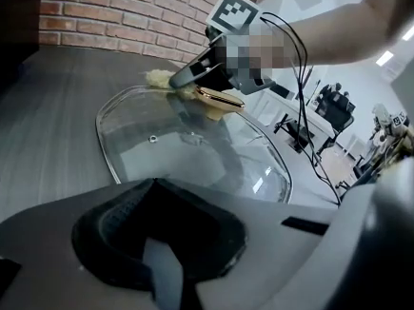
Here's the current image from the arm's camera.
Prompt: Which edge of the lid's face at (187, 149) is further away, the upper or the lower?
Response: upper

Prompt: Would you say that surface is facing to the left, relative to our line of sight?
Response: no

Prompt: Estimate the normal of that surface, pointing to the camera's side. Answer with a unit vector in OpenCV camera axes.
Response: x=0.42, y=-0.67, z=-0.61

